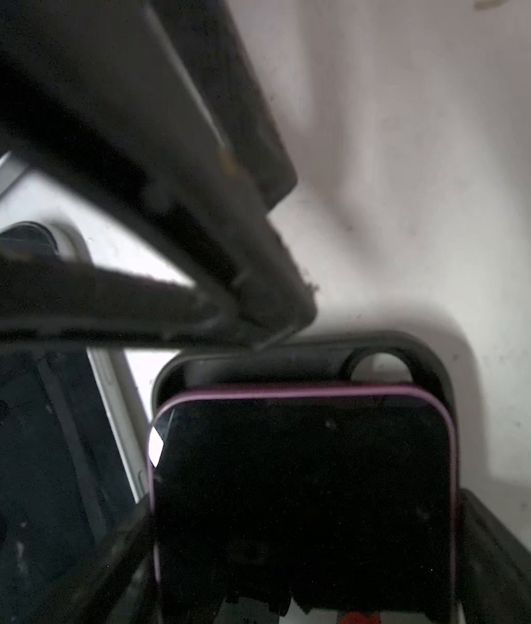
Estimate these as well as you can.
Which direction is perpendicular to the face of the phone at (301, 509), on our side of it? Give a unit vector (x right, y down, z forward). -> [-0.19, 0.03, -0.98]
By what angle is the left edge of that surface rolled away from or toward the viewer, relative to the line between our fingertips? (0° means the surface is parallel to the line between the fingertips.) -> 4° away from the viewer
